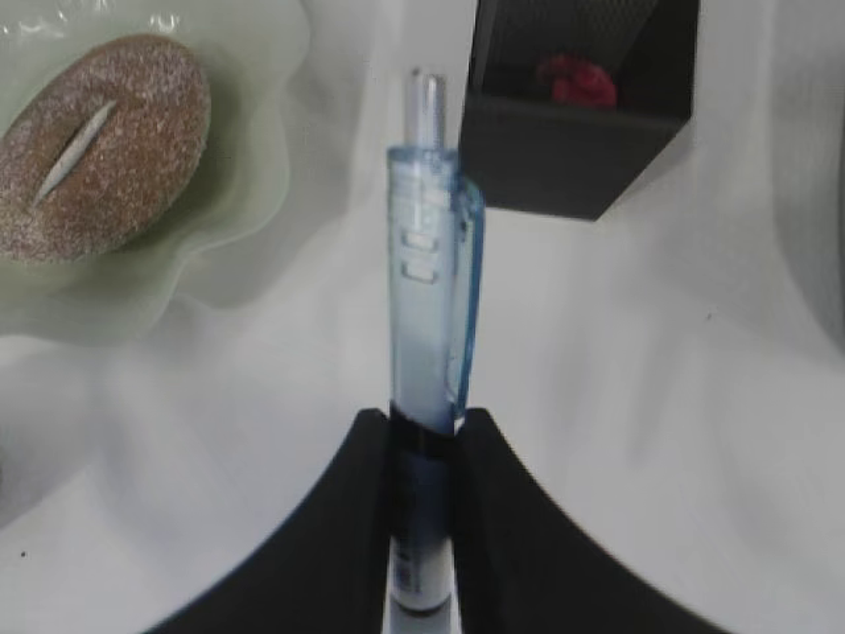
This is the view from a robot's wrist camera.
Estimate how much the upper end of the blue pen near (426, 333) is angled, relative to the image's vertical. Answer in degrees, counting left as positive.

0

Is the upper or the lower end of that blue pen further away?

The lower end.

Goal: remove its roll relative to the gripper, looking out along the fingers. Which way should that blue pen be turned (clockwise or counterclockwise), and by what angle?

0 deg.

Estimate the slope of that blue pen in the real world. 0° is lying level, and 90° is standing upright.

22 deg.

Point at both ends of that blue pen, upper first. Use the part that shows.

(428, 70) and (423, 612)

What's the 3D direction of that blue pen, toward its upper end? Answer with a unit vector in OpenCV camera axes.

x=0.01, y=-0.96, z=-0.27

